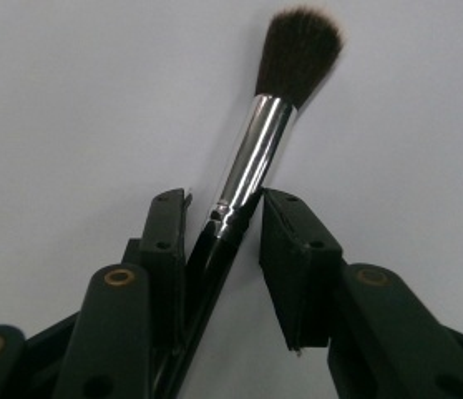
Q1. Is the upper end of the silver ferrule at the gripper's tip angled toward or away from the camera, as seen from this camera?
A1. Away

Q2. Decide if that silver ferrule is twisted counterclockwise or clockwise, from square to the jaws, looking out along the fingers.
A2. Clockwise

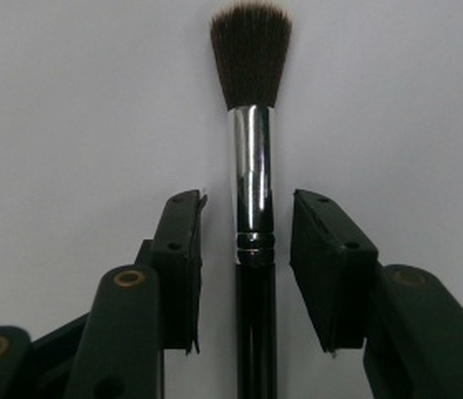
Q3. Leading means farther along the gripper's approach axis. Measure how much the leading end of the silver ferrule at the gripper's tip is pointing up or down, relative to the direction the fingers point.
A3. 70° up

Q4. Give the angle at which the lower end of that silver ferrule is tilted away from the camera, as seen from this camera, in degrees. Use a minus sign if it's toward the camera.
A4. -5

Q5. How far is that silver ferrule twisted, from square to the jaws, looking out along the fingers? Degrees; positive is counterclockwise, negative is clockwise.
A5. 2

